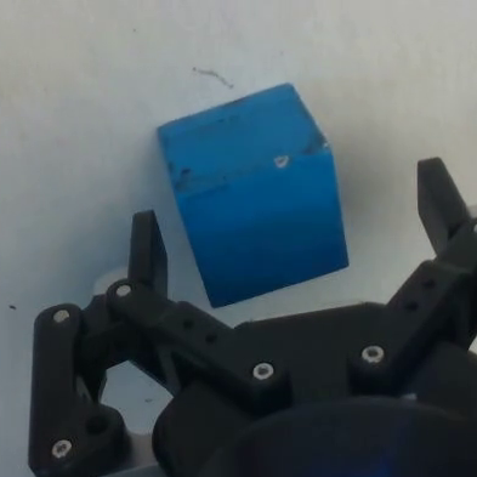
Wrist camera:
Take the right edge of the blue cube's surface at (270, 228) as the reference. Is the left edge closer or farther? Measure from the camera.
Closer

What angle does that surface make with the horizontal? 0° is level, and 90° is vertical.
2°

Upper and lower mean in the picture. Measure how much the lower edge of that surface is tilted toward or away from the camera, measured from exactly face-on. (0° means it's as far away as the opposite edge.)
33° away

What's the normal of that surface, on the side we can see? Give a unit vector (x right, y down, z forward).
x=0.20, y=0.55, z=-0.81

